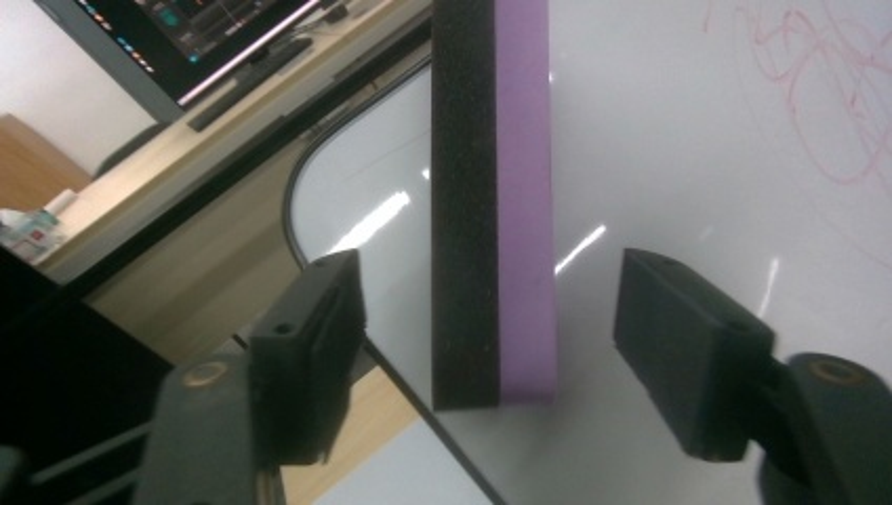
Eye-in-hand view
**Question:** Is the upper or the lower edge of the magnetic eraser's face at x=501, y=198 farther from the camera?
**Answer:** Upper.

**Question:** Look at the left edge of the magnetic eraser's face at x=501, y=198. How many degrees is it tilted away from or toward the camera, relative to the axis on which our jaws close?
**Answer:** Away by 2 deg.

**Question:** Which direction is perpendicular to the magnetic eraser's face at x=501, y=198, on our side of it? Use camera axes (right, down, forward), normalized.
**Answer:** (-0.04, -0.08, -1.00)

